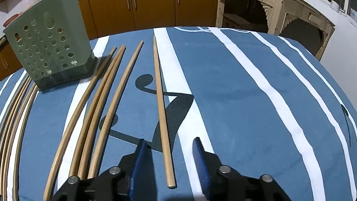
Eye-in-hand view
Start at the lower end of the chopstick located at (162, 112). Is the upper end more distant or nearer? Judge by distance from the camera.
more distant
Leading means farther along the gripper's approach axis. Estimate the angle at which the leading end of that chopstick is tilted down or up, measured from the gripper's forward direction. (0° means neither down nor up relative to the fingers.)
35° up
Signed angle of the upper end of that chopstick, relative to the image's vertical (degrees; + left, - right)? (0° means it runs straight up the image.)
6
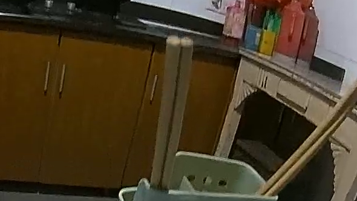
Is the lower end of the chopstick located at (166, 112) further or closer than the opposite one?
further
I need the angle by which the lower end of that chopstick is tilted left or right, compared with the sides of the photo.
8° left
